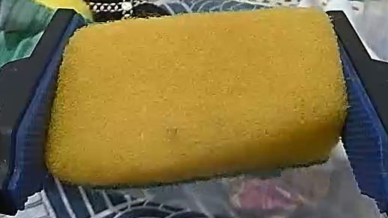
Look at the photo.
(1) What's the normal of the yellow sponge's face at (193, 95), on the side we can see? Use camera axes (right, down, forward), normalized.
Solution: x=-0.10, y=-0.28, z=-0.95
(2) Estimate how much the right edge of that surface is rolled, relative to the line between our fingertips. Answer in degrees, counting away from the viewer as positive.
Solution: -6
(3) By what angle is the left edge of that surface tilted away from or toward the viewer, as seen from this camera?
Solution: away from the viewer by 6°
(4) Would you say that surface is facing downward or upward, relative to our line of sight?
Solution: upward
